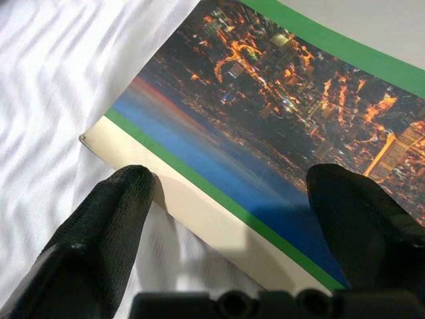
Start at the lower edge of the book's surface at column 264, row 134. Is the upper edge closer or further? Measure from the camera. further
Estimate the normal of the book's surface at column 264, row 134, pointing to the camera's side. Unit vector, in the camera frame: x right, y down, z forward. x=-0.07, y=-0.27, z=-0.96
